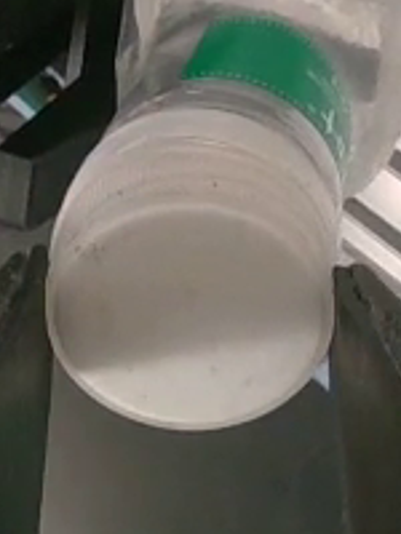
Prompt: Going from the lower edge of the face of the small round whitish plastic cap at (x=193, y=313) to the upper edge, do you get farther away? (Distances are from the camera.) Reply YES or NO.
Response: NO

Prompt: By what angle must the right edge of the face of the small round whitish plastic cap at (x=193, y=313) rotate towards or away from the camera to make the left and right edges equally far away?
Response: Turn it 1° away from the camera.

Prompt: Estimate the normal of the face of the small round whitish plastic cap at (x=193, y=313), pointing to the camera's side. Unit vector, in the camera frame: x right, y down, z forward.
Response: x=-0.01, y=0.51, z=-0.86

